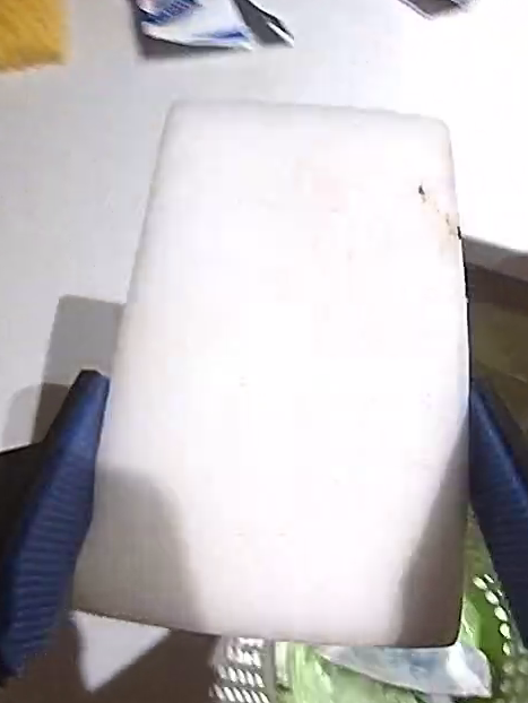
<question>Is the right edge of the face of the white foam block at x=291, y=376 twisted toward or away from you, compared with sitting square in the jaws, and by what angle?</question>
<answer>0°.</answer>
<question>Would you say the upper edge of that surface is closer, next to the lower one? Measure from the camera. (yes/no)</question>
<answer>No.</answer>
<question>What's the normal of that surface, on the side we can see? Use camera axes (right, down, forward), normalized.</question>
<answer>x=-0.01, y=-0.34, z=-0.94</answer>
